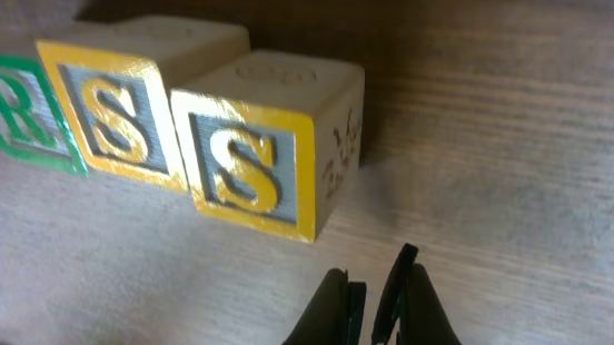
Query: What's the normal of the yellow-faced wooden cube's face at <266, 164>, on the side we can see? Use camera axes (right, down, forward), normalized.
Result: [-0.40, 0.53, -0.75]
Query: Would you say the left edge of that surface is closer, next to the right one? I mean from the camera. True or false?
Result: false
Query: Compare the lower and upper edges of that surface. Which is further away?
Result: the lower edge
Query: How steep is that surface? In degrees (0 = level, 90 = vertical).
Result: 1°
